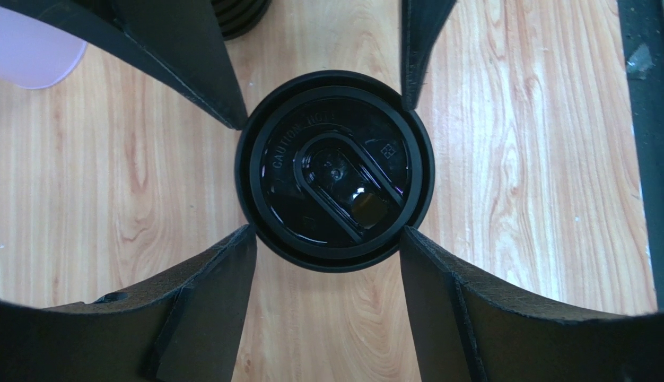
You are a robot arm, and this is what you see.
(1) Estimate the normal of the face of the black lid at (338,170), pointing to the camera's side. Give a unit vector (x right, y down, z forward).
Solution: (-0.05, -0.02, -1.00)
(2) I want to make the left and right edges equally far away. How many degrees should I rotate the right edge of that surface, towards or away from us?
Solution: Turn it 2 degrees away from us
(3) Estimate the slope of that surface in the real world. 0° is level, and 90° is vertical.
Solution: 8 degrees
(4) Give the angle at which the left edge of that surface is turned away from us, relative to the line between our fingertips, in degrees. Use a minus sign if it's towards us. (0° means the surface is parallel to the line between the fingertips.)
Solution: 3
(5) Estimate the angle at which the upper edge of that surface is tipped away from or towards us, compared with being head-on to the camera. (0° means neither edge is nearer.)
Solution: 4 degrees away
